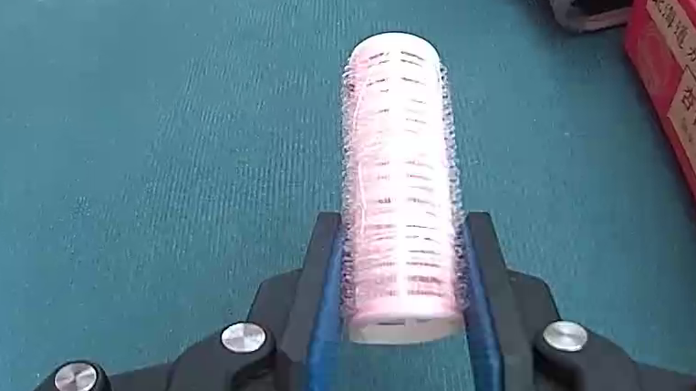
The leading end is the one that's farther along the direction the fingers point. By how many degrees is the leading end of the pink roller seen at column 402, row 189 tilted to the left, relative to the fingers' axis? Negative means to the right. 2
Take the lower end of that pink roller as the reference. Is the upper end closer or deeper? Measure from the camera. deeper
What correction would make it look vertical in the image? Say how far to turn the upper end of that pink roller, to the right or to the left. turn it 2° to the right
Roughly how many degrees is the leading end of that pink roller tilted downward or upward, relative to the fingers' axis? 35° upward
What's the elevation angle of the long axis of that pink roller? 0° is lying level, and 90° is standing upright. 5°
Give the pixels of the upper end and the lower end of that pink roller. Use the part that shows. column 397, row 34 and column 406, row 344
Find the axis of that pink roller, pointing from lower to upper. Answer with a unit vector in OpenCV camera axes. [0.03, -0.88, 0.48]
